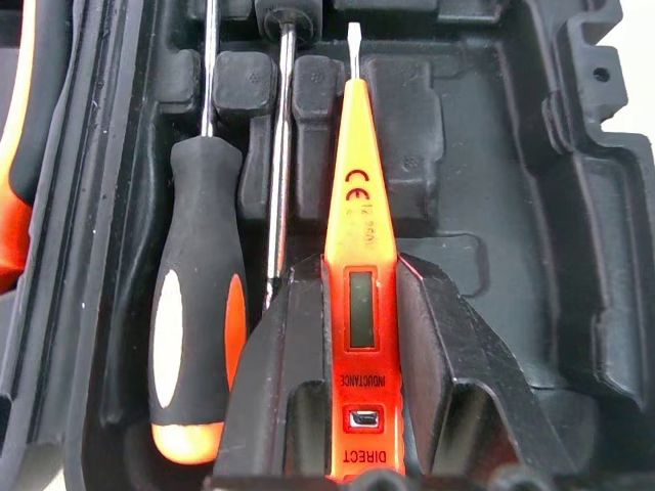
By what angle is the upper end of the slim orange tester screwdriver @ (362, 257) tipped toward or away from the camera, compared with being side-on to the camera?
18 degrees away from the camera.
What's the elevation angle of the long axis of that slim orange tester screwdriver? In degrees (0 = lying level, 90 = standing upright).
2 degrees.
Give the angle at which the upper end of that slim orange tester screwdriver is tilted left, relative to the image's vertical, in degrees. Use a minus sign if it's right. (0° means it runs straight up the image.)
2
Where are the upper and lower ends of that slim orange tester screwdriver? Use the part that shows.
(355, 42) and (368, 479)
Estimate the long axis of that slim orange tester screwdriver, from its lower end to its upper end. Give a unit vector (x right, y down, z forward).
[-0.01, -0.96, 0.27]
